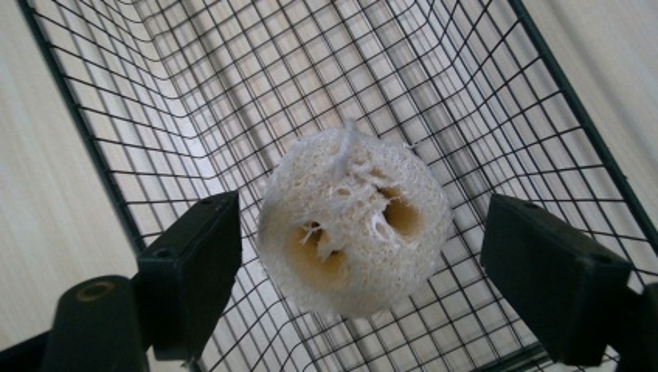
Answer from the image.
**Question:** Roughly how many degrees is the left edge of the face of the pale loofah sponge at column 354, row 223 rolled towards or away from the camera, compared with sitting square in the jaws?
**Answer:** away by 3°

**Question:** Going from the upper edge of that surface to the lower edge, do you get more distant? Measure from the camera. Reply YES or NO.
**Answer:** YES

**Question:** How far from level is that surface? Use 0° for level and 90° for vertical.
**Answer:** 16°

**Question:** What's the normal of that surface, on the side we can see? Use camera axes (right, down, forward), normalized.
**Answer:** [-0.05, 0.25, -0.97]

